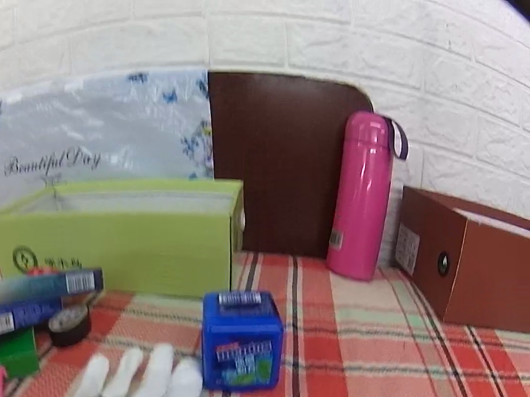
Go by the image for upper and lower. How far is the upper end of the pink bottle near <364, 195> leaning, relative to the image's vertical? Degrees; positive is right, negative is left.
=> 10
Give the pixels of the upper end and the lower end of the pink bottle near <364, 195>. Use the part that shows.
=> <375, 113> and <346, 276>
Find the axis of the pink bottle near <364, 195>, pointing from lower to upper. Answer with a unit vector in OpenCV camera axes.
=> x=0.20, y=-0.98, z=-0.01
